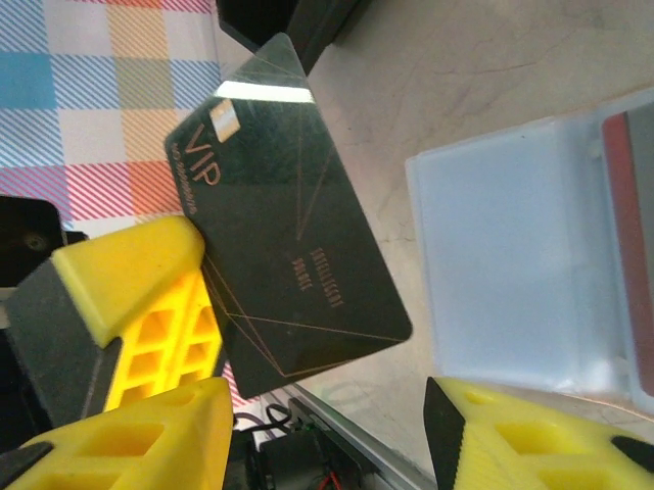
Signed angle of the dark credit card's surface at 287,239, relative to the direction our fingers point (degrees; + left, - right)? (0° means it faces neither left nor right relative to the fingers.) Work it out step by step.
Normal (right, down, forward): x=-0.49, y=-0.02, z=-0.87
Fingers: x=-0.01, y=-0.44, z=0.90
Result: 33
